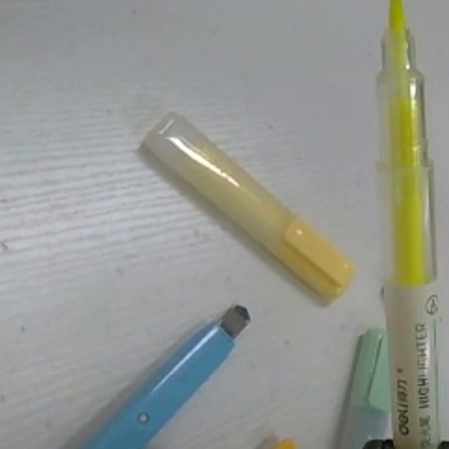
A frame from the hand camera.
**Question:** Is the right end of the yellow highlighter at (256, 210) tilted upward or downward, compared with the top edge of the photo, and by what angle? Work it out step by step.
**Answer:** Ends: right (347, 285); left (155, 126)
Result: 40 deg down

